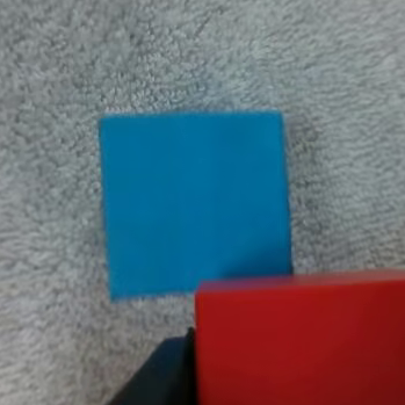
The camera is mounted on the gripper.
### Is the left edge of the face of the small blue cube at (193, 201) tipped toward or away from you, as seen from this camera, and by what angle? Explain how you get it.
Normal (right, down, forward): x=0.06, y=-0.24, z=-0.97
Result: 3 deg toward

